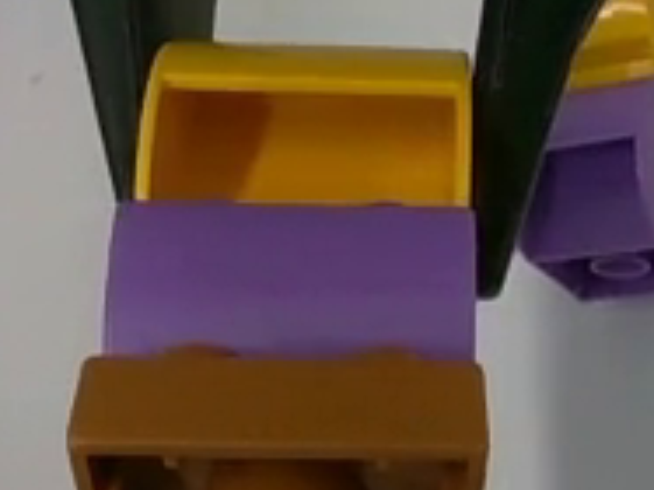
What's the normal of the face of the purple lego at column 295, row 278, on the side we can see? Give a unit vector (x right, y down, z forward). [-0.02, -0.50, -0.87]
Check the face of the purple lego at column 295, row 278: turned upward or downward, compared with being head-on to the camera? up
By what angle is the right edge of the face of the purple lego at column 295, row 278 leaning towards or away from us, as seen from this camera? towards by 3 degrees
